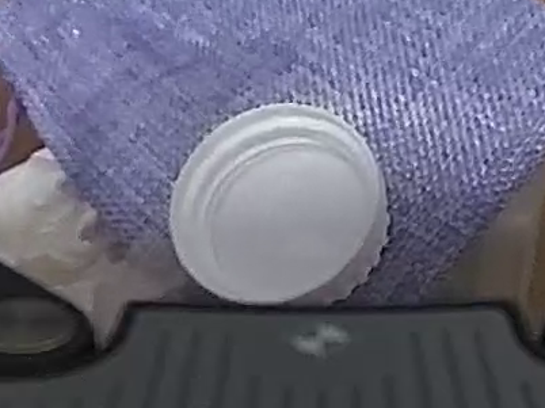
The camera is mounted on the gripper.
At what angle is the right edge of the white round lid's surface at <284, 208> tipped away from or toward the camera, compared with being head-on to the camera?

0 degrees

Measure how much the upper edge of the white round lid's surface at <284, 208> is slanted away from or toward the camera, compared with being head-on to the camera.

8 degrees away

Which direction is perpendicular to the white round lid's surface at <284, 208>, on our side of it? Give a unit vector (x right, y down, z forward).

[-0.02, -0.14, -0.99]

